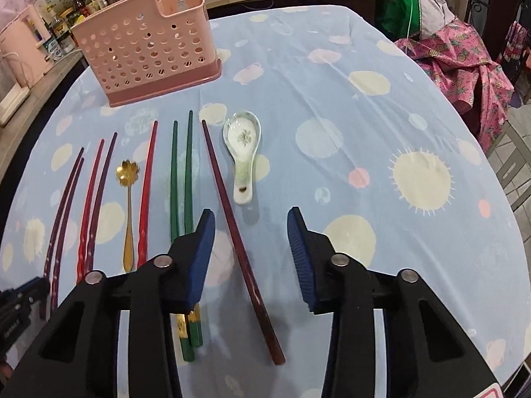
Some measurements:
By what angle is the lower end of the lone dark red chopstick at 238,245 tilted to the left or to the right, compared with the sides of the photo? 18 degrees right.
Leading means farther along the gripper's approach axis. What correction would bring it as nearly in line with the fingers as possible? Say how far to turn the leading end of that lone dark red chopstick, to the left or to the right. Turn it 21 degrees right.
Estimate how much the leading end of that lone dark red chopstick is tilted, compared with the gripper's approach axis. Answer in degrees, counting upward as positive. 35
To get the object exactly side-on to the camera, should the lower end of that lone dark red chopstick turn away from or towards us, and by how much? Turn it 25 degrees away from us.
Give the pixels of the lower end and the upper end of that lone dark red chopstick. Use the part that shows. 281,365 and 202,119
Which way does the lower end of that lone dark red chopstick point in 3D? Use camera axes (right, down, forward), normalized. x=0.33, y=0.83, z=-0.45
